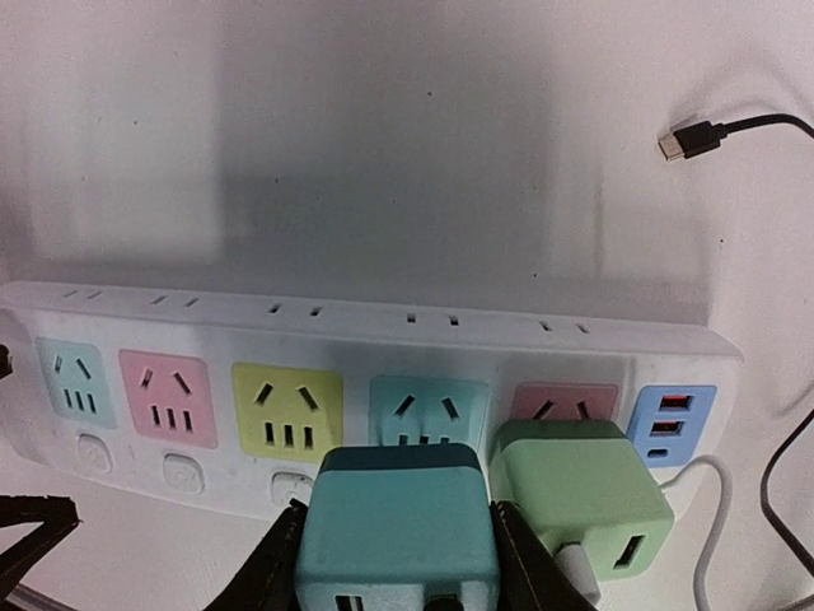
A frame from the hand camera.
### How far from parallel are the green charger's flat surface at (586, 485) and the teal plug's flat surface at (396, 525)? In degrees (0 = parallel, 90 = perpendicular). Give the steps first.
Normal (right, down, forward): (0.06, -0.94, -0.34)
Other normal: (-0.02, -0.94, -0.35)
Result: 5 deg

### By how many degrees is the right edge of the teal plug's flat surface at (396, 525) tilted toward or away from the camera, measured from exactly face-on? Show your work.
Normal (right, down, forward): (-0.02, -0.94, -0.35)
Result: Toward by 2 deg

